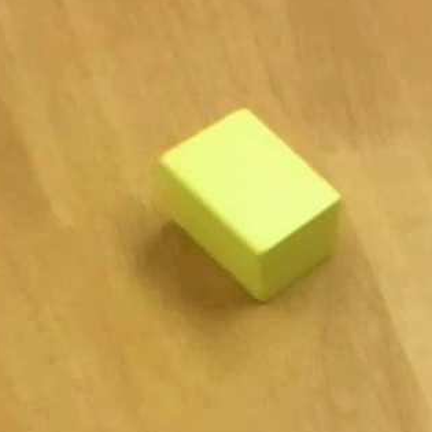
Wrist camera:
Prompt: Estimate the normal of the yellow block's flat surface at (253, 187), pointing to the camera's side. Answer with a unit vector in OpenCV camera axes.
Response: x=0.09, y=-0.58, z=-0.81

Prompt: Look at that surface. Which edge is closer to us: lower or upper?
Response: lower

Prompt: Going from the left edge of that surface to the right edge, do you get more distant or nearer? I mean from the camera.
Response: more distant

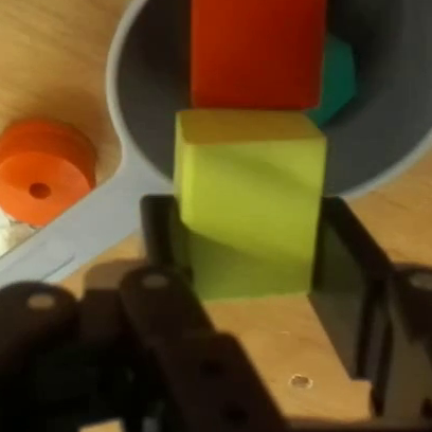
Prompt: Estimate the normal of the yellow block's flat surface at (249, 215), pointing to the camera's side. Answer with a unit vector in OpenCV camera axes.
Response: x=0.22, y=0.34, z=-0.92

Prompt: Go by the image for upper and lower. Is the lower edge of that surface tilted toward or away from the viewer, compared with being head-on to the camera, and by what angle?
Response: away by 20°

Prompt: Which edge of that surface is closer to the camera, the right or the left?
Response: left

